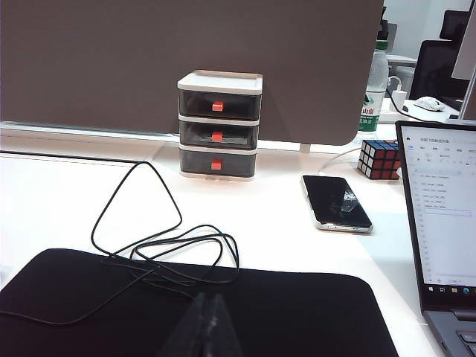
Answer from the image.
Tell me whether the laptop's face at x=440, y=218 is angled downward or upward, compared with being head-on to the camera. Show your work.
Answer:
Normal (right, down, forward): [-0.08, -0.39, -0.92]
Result: upward
